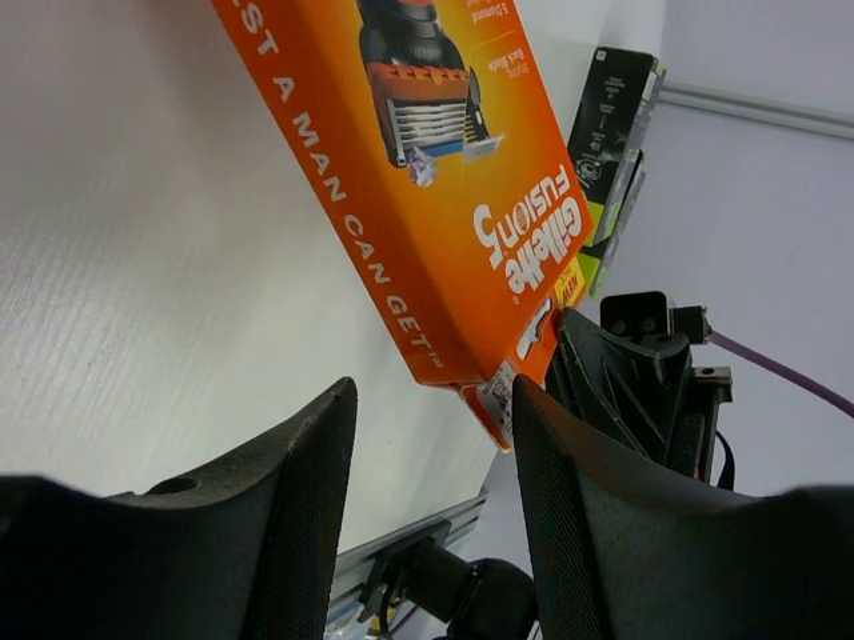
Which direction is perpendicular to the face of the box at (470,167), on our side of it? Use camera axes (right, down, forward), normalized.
(0.73, -0.06, -0.68)
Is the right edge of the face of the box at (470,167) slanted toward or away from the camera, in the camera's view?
Away from the camera.
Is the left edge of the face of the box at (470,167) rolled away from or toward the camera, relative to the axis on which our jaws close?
Toward the camera.
